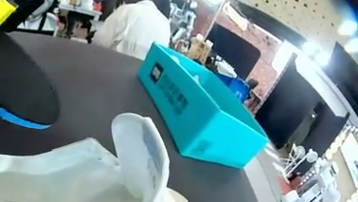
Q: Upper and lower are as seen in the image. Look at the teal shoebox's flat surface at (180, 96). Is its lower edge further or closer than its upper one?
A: Closer.
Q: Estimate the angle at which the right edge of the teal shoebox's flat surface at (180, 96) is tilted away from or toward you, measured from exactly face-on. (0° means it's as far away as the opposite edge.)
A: 48° toward me.
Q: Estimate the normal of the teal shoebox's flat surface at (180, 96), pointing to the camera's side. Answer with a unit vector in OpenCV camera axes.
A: (-0.72, -0.27, -0.64)
